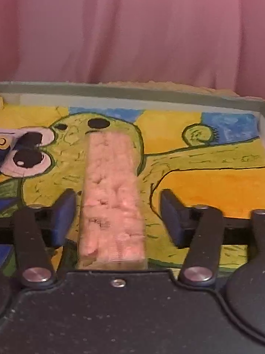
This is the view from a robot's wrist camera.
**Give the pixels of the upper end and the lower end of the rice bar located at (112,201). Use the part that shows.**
(108,131) and (116,270)

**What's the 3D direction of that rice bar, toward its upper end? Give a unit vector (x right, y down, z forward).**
[-0.10, -0.62, 0.78]

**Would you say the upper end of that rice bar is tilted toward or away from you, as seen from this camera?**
away

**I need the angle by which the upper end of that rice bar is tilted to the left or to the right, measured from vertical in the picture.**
4° left

